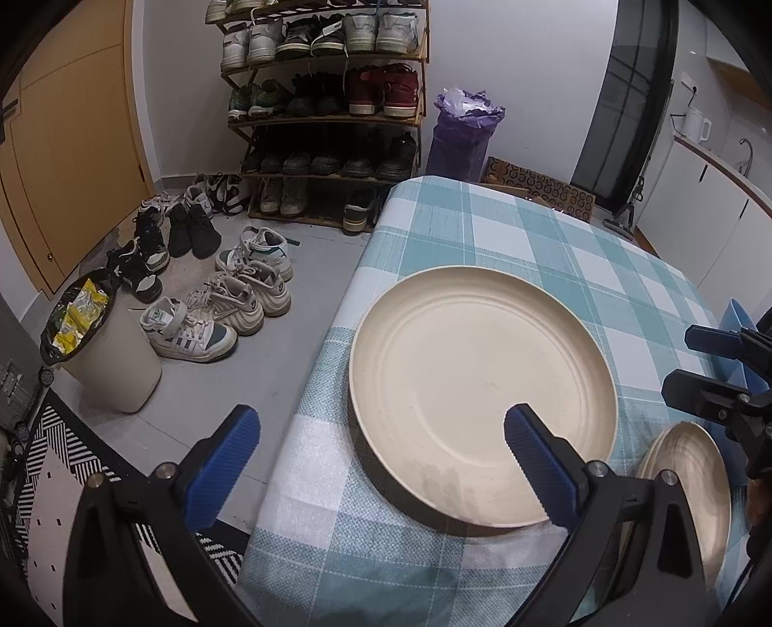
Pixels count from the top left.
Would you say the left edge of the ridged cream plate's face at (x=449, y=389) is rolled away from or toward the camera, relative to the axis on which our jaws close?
toward the camera
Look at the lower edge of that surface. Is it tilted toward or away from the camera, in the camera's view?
toward the camera
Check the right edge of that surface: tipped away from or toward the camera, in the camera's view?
away from the camera
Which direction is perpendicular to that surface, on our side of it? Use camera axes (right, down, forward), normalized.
[0.17, -0.61, -0.77]
